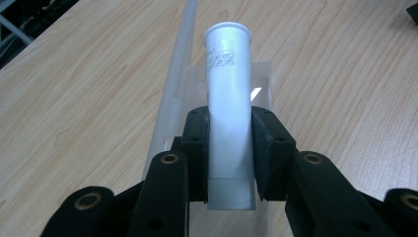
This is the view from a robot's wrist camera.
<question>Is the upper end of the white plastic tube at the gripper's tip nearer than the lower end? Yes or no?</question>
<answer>no</answer>
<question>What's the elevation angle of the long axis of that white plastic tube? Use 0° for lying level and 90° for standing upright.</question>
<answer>9°</answer>
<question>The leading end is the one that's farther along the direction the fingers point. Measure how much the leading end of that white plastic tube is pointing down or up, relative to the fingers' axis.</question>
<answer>55° up</answer>
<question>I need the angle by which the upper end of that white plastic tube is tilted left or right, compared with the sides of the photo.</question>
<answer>1° left</answer>
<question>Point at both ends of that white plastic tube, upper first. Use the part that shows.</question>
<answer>(228,21) and (232,210)</answer>
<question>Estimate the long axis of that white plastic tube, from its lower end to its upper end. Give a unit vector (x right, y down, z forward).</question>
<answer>[0.01, -0.96, 0.29]</answer>
